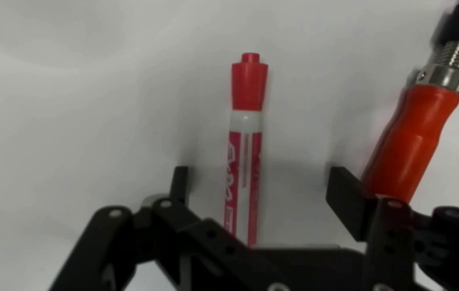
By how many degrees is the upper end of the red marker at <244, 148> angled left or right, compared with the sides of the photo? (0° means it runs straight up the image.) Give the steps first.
Ends: upper <250, 53>; lower <239, 244>
Result: 3° right
